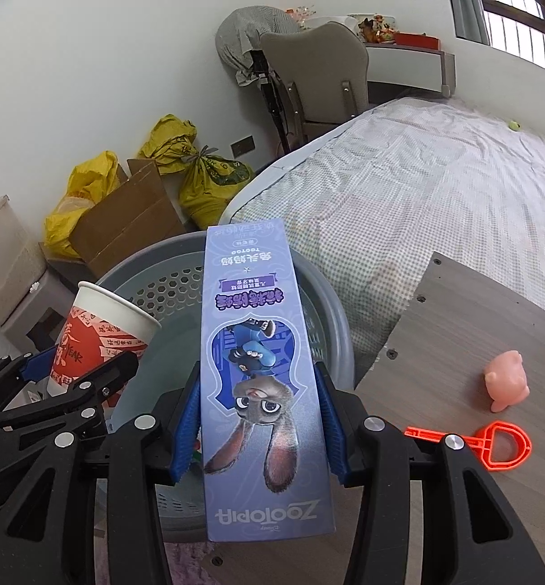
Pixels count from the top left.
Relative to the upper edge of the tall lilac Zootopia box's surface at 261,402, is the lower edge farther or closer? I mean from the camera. closer
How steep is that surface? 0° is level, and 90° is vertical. 9 deg
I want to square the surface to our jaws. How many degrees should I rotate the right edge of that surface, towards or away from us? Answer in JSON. {"turn": "away", "degrees": 4}
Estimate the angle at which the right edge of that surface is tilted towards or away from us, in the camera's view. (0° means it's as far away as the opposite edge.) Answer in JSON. {"direction": "towards", "degrees": 4}
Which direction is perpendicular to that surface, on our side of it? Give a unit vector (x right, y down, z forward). [-0.03, -0.60, -0.80]
